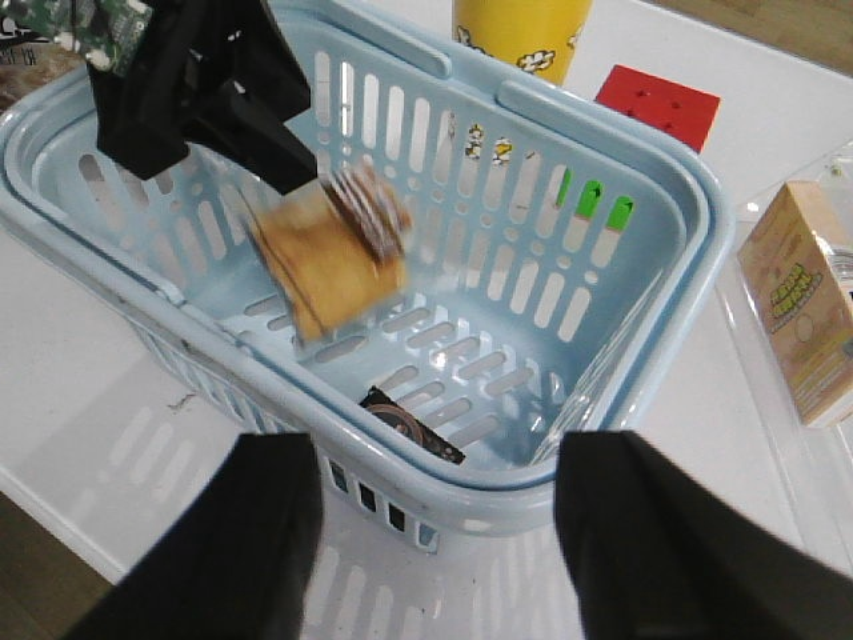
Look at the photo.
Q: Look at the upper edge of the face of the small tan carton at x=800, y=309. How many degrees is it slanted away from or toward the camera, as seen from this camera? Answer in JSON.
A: {"direction": "away", "degrees": 3}
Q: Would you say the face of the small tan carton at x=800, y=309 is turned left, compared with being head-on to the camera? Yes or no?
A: yes
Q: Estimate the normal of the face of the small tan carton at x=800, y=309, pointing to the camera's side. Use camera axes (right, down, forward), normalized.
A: x=-1.00, y=-0.03, z=-0.08
